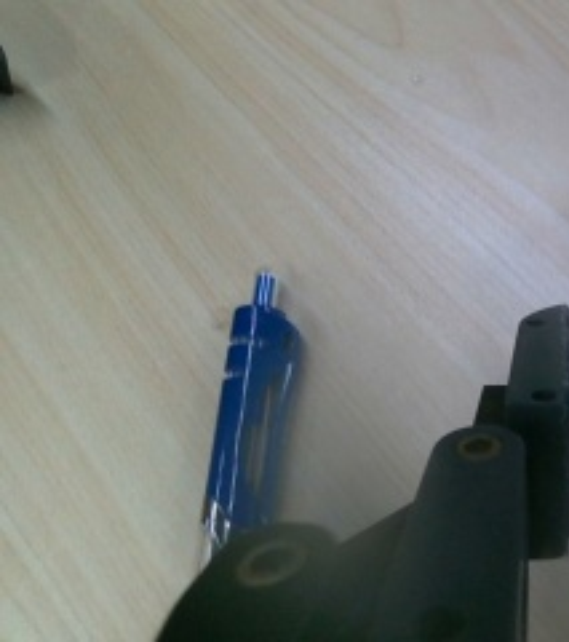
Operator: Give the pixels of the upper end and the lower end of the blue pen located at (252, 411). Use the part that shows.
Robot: (271, 274) and (232, 561)
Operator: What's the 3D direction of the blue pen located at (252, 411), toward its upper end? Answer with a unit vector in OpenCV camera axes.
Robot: (0.11, -0.96, 0.27)
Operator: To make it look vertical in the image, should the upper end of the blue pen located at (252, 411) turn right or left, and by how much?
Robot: Turn it left by 8°
